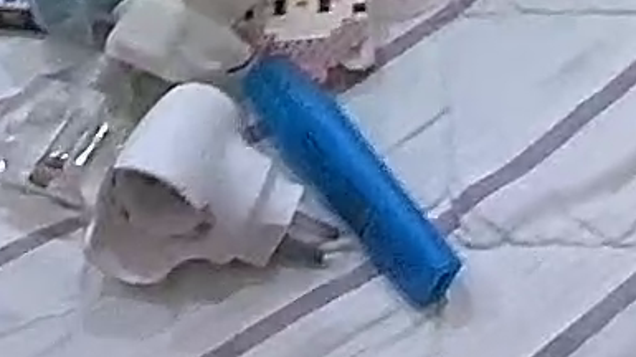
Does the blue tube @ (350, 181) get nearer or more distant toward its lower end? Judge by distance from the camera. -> Nearer
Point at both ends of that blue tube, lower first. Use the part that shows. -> (452, 296) and (251, 62)
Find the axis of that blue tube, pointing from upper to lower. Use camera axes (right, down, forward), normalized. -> [0.54, 0.70, -0.47]
